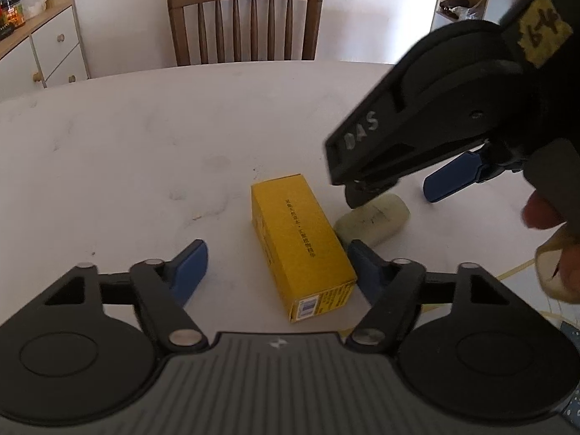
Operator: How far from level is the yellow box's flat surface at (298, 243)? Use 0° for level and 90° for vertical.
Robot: 2°.
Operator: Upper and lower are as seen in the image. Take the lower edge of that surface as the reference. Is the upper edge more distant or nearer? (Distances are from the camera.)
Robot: More distant.
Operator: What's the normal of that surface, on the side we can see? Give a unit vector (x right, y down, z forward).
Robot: x=0.03, y=-0.60, z=-0.80
